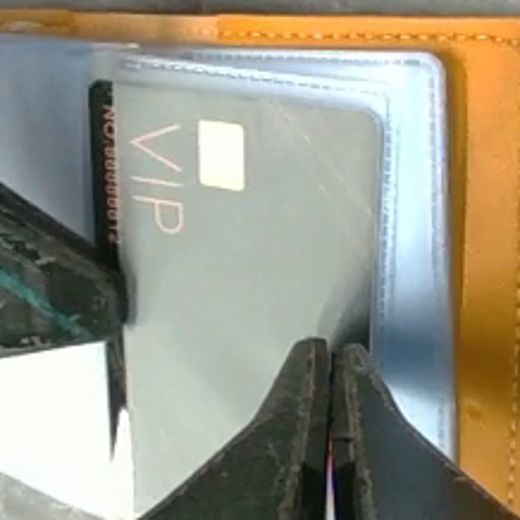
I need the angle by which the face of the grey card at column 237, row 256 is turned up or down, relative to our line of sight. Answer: down by 16 degrees
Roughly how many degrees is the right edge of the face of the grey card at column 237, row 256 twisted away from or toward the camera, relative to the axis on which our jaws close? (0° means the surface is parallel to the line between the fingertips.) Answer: toward by 29 degrees
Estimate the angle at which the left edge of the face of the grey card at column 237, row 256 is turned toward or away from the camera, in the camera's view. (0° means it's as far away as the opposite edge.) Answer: away by 36 degrees
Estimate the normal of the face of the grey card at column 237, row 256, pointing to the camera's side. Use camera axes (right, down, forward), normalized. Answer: (-0.55, 0.23, -0.80)
